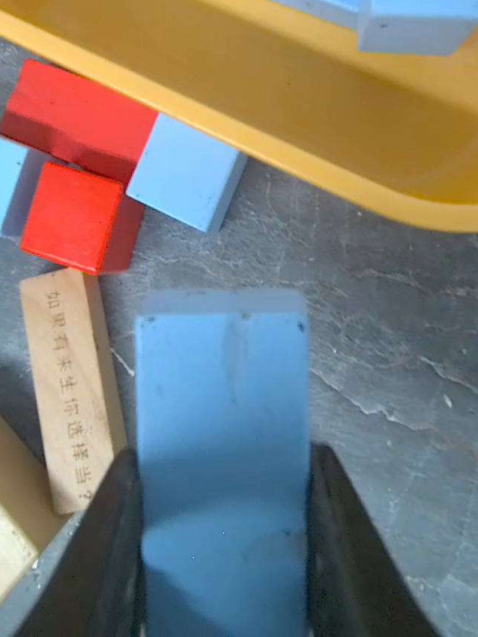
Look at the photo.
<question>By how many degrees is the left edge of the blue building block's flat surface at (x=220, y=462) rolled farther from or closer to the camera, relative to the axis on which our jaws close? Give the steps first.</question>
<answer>Normal (right, down, forward): (0.04, 0.22, -0.97)
Line between the fingertips: (1.00, 0.00, 0.03)
Result: 0 deg</answer>
